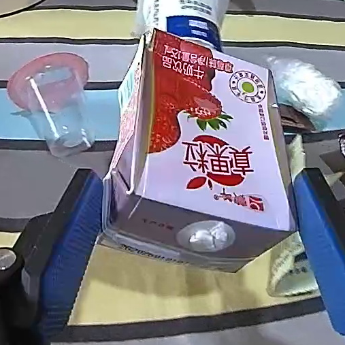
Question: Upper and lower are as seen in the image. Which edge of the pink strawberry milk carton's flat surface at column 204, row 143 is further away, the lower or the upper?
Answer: the upper edge

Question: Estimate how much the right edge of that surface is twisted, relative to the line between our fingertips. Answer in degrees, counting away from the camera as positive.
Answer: 23

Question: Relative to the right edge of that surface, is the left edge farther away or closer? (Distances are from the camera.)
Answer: closer

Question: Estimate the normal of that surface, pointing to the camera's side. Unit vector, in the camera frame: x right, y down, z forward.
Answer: (0.36, -0.56, -0.74)

